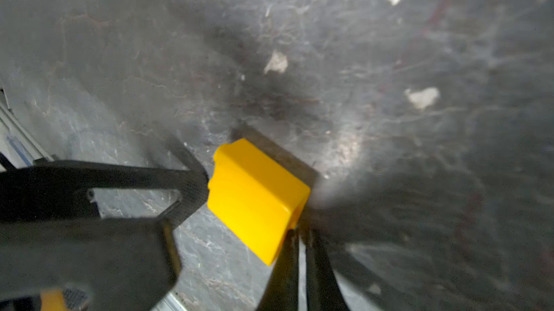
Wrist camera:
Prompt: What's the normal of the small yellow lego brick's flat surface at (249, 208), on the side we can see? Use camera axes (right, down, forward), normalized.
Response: (-0.57, 0.27, -0.78)

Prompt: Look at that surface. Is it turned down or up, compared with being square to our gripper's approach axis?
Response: Up

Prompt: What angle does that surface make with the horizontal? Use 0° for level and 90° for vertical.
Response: 7°

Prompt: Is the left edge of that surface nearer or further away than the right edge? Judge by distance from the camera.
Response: Further away

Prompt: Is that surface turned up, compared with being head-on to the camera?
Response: No

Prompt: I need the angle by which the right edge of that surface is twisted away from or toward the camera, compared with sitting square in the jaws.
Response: 27° toward

